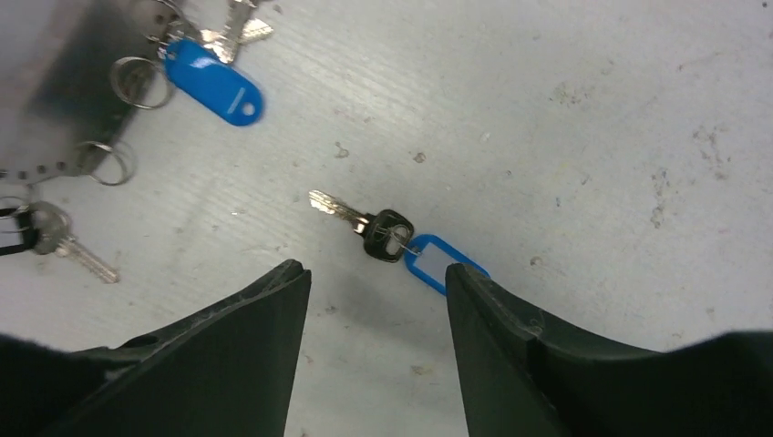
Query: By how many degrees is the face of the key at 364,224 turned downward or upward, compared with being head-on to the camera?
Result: down by 5°
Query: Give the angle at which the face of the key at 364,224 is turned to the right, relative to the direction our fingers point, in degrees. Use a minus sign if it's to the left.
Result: -1
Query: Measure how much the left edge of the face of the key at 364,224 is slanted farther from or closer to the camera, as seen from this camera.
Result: farther by 3°
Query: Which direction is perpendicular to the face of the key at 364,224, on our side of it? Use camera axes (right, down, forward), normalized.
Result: [0.00, 0.08, -1.00]
